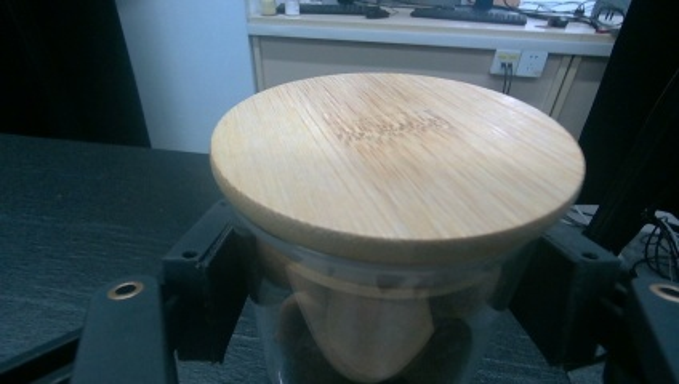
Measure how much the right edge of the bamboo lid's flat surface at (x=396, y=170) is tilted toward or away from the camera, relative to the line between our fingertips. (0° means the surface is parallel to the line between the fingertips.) 0°
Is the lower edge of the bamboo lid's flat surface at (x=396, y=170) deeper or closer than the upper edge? closer
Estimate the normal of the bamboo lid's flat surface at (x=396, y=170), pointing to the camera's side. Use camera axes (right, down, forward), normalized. (0.01, -0.78, -0.62)
